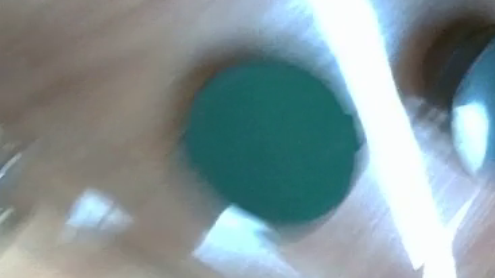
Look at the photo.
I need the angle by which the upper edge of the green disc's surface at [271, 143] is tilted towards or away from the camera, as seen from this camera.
Towards the camera by 8 degrees
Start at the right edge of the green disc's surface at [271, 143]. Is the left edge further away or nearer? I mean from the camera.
Nearer
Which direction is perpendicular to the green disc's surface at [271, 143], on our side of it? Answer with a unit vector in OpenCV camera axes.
[0.17, 0.13, -0.98]
